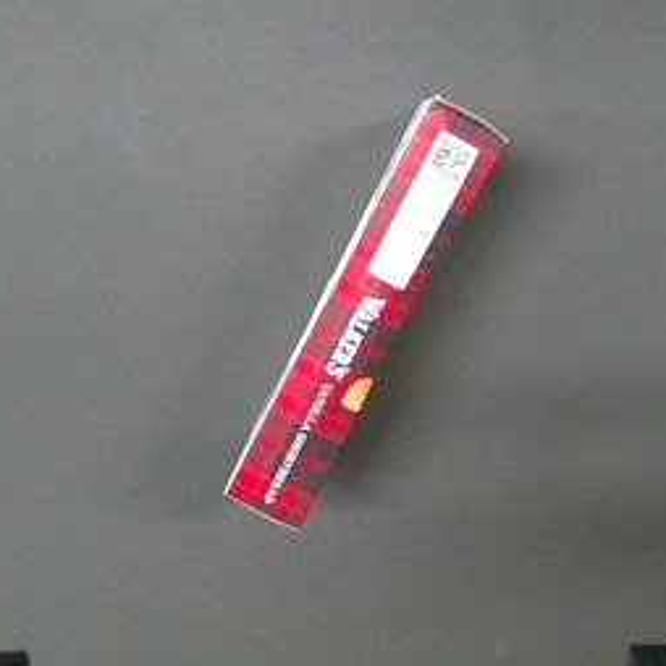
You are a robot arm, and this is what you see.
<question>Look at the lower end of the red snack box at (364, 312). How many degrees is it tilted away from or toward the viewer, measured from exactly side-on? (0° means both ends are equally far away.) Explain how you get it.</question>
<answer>Ends: lower (264, 514); upper (463, 110)
Axis, upper to lower (right, down, forward): (-0.42, 0.86, 0.28)
Result: away by 15°</answer>
